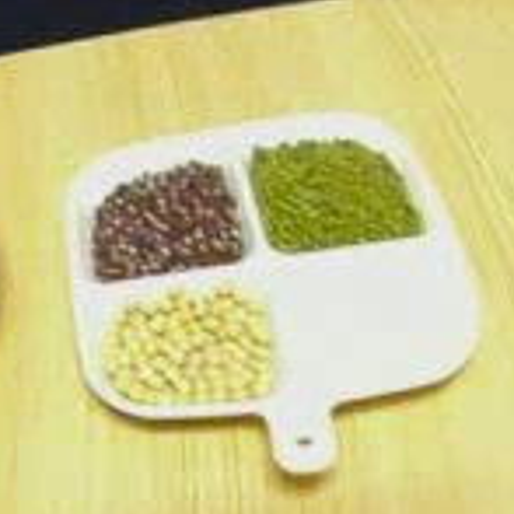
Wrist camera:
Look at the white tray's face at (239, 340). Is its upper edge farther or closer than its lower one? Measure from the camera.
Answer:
farther
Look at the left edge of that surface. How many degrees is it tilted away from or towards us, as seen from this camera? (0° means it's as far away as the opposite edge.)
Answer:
8° away
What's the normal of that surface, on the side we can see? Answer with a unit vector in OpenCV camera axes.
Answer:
x=-0.11, y=-0.71, z=-0.70
